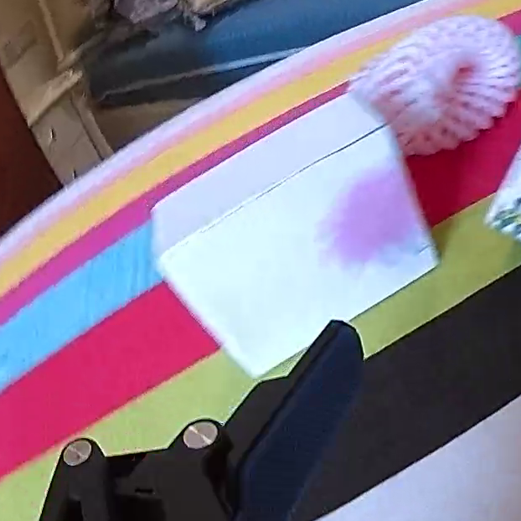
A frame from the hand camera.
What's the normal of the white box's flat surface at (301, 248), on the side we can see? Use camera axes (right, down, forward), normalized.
(0.20, 0.56, -0.81)
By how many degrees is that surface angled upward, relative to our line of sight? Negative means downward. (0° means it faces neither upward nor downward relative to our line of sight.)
-34
